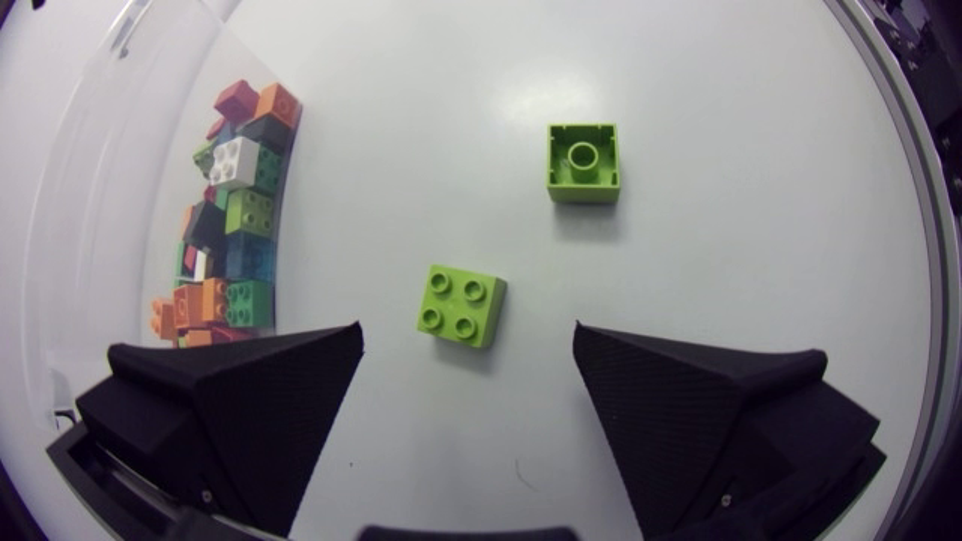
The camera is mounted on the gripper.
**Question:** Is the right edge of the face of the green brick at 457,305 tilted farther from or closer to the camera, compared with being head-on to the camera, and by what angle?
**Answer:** 20° closer to the camera

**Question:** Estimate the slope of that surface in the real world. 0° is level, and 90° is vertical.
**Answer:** 1°

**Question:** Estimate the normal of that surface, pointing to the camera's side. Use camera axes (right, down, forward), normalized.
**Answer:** x=-0.28, y=-0.14, z=-0.95

